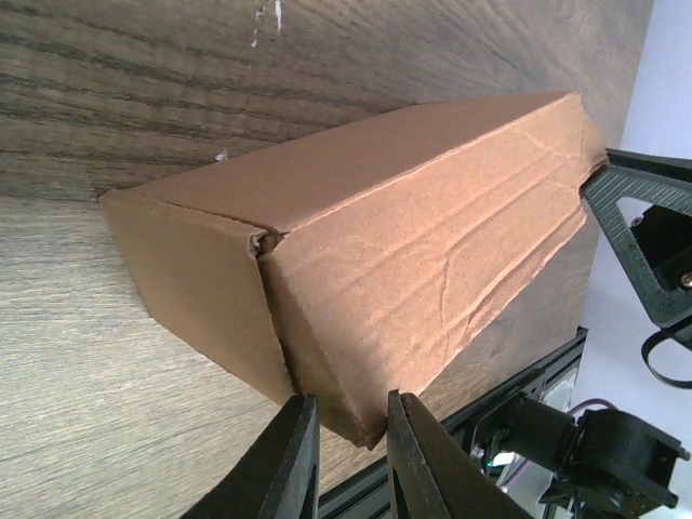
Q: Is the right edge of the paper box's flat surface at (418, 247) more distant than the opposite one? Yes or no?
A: yes
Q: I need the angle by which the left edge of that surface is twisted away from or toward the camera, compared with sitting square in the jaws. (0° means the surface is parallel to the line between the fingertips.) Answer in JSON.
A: {"direction": "toward", "degrees": 42}
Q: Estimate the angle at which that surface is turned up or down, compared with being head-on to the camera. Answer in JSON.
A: {"direction": "up", "degrees": 6}
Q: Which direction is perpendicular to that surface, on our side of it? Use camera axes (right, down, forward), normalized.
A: [0.66, -0.05, -0.75]
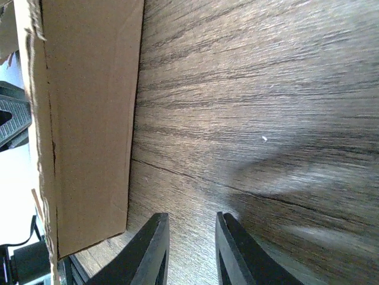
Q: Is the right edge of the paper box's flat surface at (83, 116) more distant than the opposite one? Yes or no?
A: yes
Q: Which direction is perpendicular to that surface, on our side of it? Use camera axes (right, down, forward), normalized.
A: [0.70, 0.34, -0.63]
